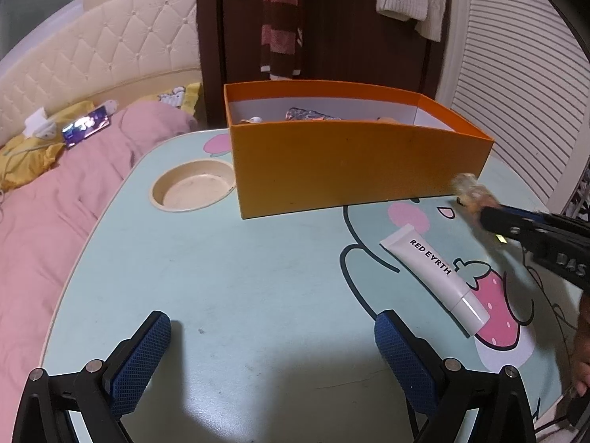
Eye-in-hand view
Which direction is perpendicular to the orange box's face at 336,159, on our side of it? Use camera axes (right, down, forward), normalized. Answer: x=0.25, y=0.70, z=-0.67
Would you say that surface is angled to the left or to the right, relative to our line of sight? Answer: right
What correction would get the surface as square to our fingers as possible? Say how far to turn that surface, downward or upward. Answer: turn it up by 35 degrees
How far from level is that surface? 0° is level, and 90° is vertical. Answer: 88 degrees
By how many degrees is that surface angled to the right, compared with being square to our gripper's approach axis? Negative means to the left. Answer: 13
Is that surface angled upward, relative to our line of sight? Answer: no
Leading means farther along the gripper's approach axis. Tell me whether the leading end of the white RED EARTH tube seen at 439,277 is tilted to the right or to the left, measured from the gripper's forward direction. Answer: left
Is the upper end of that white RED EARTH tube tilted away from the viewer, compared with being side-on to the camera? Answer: yes
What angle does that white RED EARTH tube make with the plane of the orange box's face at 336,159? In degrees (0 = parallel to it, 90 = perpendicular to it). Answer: 75 degrees
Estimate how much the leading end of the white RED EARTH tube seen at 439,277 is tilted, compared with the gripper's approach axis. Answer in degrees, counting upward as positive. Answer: 26
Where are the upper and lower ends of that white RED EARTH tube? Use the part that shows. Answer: 390,230 and 483,327
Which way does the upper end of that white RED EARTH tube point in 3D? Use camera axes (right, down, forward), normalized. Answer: x=-0.46, y=-0.55, z=0.69
